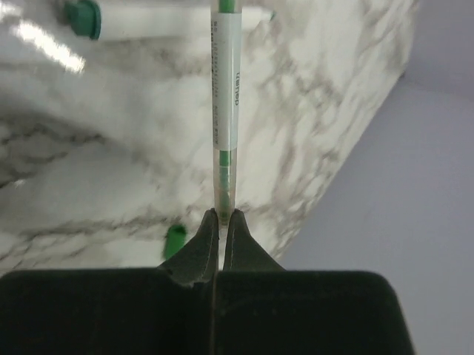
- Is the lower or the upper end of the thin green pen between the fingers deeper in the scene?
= Lower.
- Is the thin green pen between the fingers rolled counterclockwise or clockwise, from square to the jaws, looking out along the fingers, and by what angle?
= 3 deg clockwise.
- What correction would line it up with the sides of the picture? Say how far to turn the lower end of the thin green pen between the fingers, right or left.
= Turn it 1 deg right.
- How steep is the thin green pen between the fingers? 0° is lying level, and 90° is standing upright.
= 7 deg.
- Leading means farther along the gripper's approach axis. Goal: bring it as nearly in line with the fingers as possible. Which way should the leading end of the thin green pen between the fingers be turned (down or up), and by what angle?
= Turn it 72 deg down.
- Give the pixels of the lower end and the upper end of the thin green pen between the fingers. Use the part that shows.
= (225, 225) and (228, 0)
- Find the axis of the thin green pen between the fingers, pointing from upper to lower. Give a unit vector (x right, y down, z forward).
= (-0.03, 0.85, 0.53)
